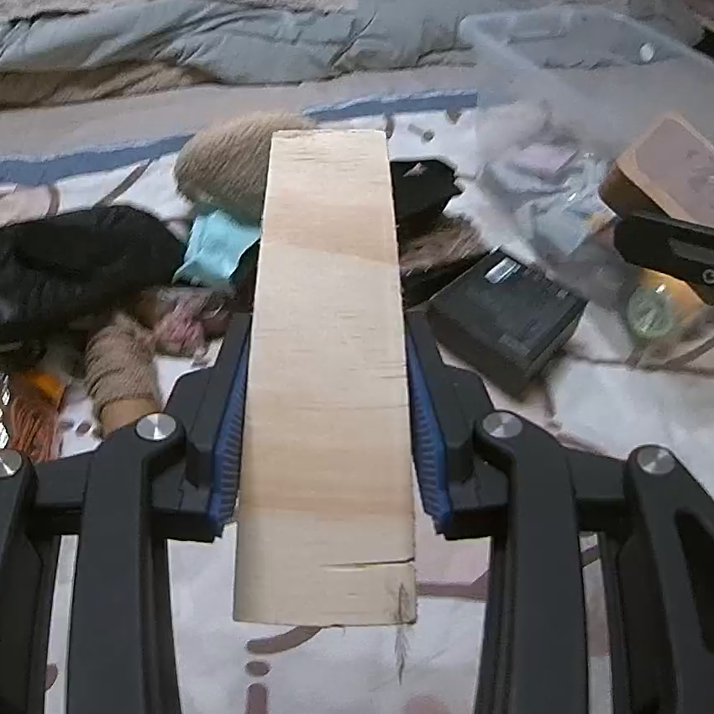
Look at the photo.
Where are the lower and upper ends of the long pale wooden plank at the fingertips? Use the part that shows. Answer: 325,625 and 328,130
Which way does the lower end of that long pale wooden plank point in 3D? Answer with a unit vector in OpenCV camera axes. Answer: x=0.02, y=0.92, z=-0.38
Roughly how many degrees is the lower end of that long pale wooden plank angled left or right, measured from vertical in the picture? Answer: 0°
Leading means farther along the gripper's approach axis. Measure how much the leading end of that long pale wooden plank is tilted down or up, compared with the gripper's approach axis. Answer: 35° up
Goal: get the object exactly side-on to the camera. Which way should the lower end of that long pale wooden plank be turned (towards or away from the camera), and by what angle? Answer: turn it 25° away from the camera
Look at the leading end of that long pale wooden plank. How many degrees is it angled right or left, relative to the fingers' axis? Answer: 1° right
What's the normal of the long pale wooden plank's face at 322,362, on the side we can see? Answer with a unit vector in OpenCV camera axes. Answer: x=-0.01, y=-0.39, z=-0.92
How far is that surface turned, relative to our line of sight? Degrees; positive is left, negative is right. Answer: 4
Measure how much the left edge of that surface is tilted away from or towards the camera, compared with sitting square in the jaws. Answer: 4° away
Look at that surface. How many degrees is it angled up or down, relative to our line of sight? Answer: 22° up
